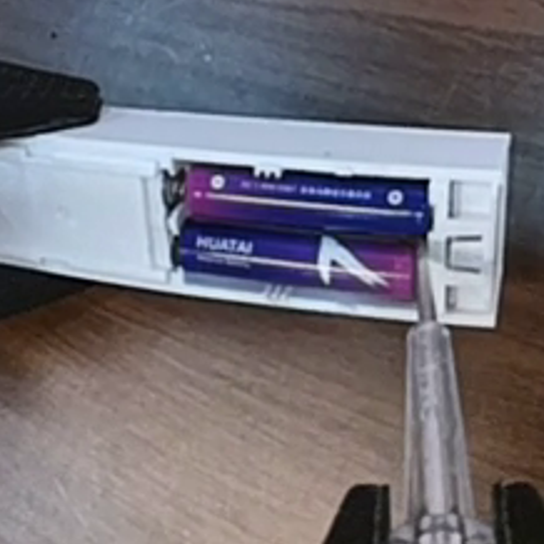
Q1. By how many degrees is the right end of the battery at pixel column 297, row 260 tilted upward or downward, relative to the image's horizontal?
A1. down by 6°

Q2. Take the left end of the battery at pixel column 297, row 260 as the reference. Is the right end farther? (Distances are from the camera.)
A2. nope

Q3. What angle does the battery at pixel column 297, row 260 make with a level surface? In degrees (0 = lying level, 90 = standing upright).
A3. 7°

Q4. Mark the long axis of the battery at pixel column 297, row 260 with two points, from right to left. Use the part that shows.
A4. column 417, row 272 and column 177, row 245

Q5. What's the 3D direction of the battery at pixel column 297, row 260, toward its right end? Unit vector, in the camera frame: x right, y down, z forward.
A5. (0.96, 0.11, -0.26)

